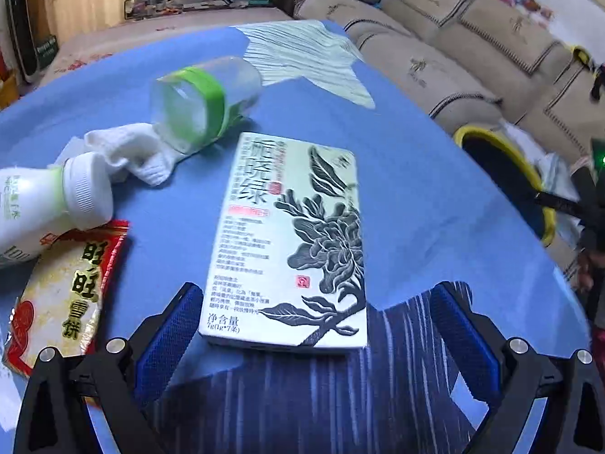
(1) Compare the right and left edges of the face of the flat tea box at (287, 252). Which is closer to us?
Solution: The left edge.
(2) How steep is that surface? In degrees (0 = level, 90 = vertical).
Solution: 1°.
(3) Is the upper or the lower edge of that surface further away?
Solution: The upper edge.
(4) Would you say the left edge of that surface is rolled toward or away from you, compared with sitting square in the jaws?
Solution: Toward me.
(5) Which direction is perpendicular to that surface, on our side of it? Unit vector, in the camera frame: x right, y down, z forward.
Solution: [0.22, -0.48, -0.85]
